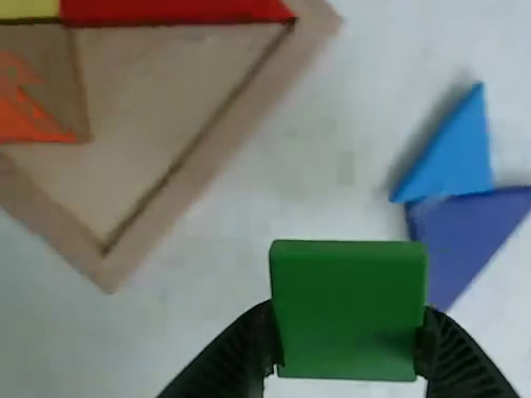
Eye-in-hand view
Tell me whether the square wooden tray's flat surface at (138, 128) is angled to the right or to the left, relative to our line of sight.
Left
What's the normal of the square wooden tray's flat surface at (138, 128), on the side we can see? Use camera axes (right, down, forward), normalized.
x=-0.15, y=0.11, z=-0.98
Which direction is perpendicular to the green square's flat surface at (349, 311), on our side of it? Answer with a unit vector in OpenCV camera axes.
x=-0.18, y=0.31, z=-0.93
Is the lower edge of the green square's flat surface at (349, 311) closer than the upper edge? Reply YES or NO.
NO
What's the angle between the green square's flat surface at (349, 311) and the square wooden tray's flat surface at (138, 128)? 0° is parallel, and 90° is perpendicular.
12°
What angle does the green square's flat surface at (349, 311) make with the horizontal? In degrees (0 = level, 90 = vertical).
11°
